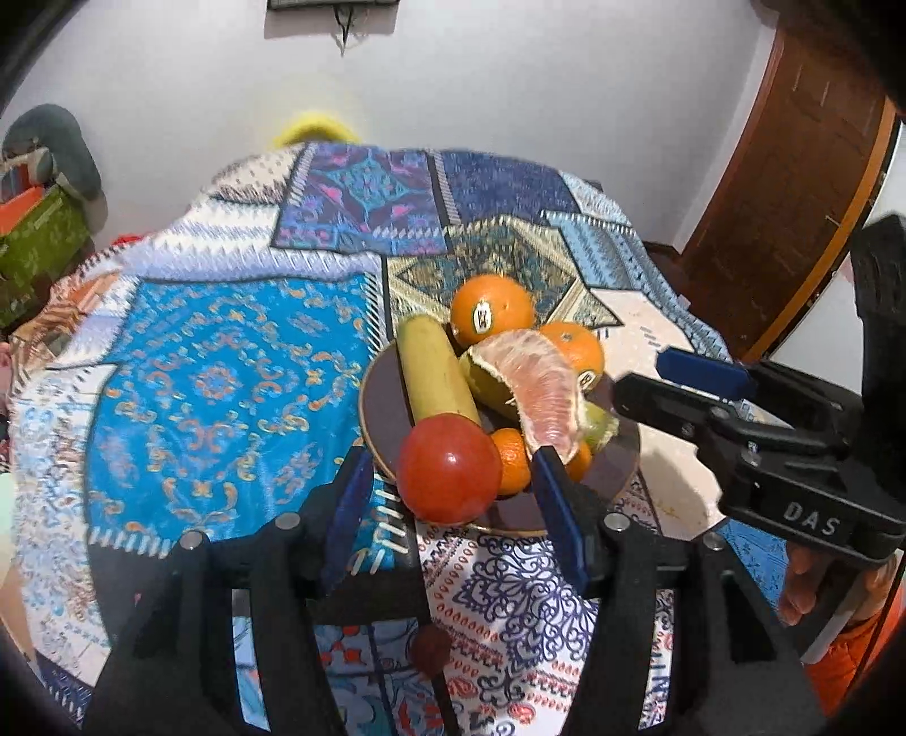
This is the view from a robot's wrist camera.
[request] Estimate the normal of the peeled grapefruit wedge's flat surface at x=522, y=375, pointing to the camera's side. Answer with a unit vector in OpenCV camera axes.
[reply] [-0.32, -0.66, -0.68]
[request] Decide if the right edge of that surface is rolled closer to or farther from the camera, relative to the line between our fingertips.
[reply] closer
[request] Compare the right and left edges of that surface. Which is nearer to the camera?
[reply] right
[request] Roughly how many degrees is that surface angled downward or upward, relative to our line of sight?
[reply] 41 degrees up
